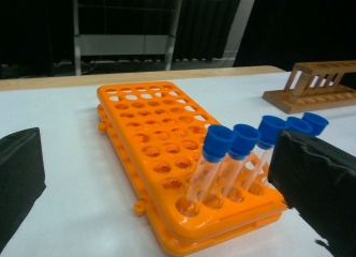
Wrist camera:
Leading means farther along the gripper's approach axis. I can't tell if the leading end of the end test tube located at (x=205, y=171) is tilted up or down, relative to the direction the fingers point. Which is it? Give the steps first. Ends: lower (x=185, y=215); upper (x=225, y=127)
Axis, upper to lower (right, down, forward): x=-0.19, y=0.74, z=0.65
Fingers: x=-0.18, y=-0.30, z=0.94
Result: Down
